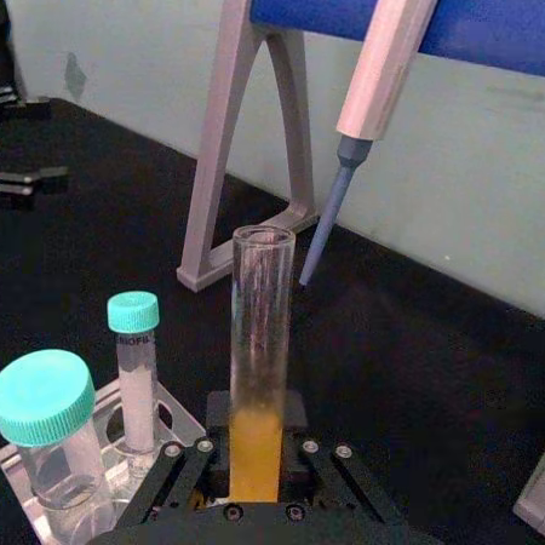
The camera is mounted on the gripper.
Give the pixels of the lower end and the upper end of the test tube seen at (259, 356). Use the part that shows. (254, 502) and (264, 225)
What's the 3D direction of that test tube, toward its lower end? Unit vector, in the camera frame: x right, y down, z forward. x=-0.04, y=0.93, z=0.37
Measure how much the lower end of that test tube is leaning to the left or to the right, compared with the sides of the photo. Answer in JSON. {"direction": "left", "degrees": 2}
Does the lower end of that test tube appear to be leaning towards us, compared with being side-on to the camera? No
